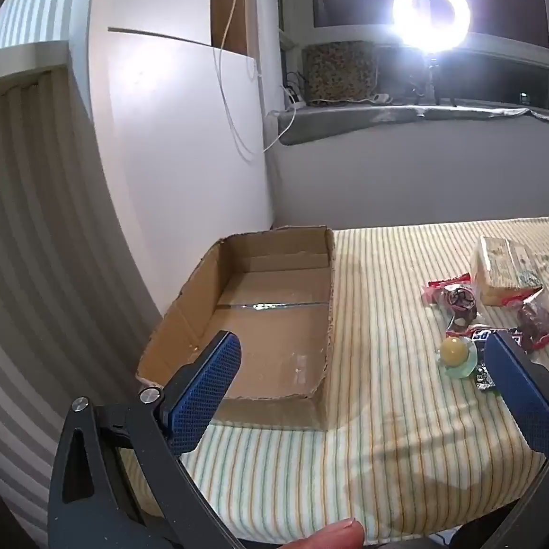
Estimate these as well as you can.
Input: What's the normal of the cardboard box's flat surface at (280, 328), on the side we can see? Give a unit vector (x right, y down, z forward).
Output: (-0.20, -0.81, -0.55)
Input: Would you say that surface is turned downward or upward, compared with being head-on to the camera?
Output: Up
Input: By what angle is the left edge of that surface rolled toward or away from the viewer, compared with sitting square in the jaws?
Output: Away by 3°
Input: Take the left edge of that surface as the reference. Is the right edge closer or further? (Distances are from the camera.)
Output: Closer
